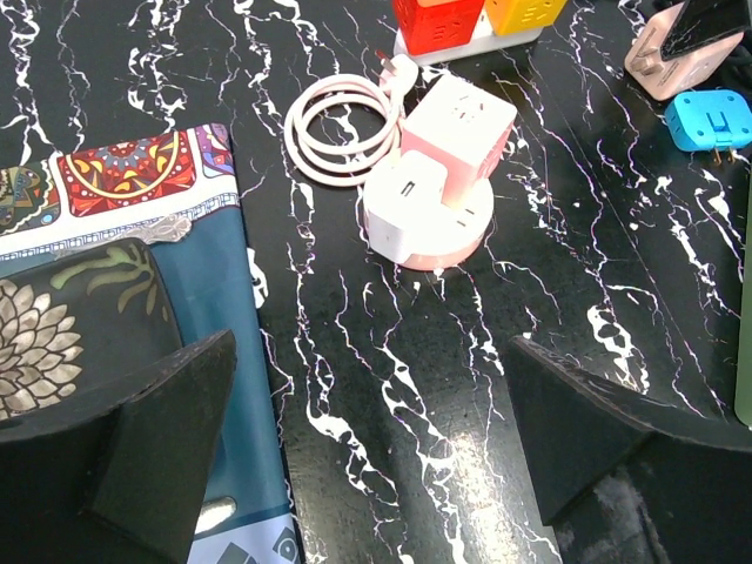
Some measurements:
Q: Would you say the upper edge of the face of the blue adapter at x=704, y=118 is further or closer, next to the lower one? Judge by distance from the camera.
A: further
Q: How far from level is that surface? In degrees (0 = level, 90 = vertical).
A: 1 degree
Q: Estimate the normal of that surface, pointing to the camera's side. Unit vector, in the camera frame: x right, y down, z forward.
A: [0.00, -0.36, -0.93]
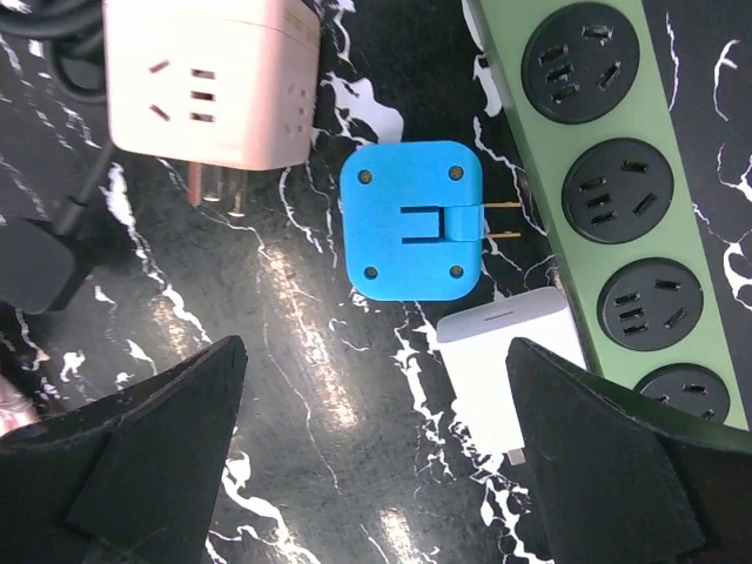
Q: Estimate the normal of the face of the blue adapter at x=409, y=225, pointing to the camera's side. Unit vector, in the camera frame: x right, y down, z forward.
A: [-0.14, 0.29, -0.95]
